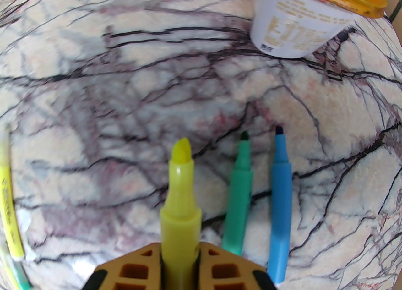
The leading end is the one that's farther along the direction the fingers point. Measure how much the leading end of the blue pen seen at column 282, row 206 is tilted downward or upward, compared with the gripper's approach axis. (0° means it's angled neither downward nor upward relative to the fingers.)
49 deg up
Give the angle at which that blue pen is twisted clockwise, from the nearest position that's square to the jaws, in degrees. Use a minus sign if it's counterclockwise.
0
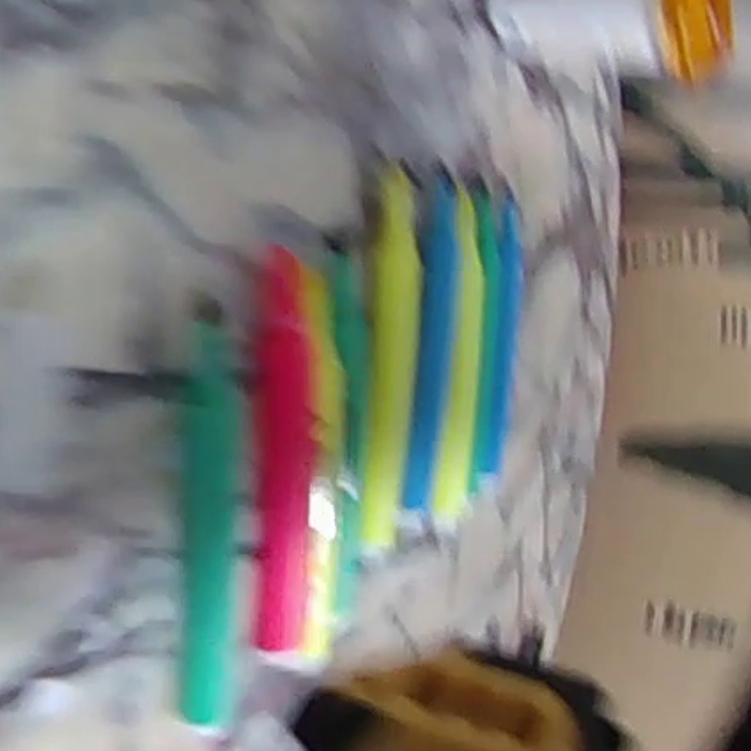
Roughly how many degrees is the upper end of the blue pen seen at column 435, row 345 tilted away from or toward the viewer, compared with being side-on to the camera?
0 deg
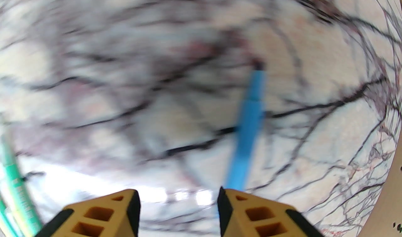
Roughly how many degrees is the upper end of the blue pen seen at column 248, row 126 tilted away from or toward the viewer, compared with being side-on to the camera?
0 deg
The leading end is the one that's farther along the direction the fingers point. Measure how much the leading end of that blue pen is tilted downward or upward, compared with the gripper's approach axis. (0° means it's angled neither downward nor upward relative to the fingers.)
53 deg up
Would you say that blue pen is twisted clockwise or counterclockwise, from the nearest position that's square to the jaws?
CW
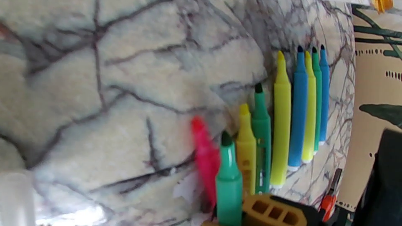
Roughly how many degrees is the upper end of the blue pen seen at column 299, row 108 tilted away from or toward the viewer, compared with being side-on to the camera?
10 deg toward
